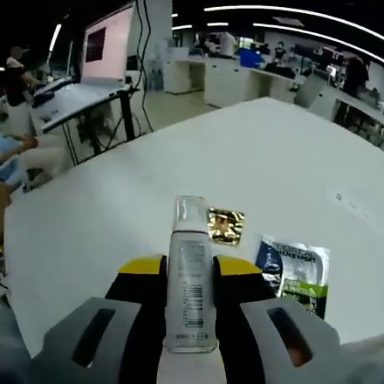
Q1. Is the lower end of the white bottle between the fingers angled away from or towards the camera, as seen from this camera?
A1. Towards.

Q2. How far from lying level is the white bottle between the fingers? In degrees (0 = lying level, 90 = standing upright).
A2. 4°.

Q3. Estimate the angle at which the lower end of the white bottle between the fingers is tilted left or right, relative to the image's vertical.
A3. 0°.

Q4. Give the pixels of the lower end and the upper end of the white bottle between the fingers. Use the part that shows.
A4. [191, 352] and [190, 196]

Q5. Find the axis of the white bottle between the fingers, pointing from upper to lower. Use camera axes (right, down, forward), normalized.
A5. x=0.01, y=0.64, z=-0.77

